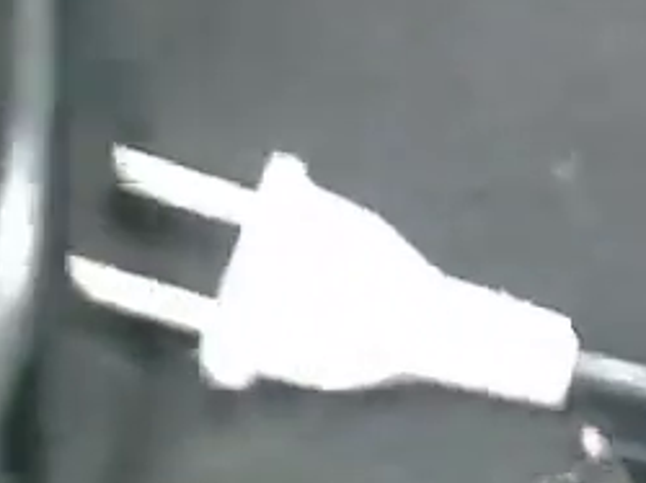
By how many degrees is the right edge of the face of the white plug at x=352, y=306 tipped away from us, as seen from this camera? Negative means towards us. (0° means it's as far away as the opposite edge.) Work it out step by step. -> Normal (right, down, forward): [-0.02, -0.09, -1.00]
Result: 0
